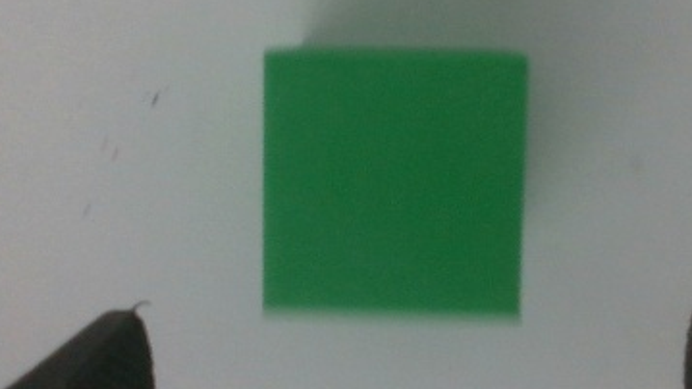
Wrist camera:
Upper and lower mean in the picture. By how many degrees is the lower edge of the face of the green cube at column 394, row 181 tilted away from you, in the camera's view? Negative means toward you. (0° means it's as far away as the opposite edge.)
6
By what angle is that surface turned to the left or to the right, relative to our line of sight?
To the left by 1 degree
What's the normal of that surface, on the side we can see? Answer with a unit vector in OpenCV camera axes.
(-0.08, 0.12, -0.99)
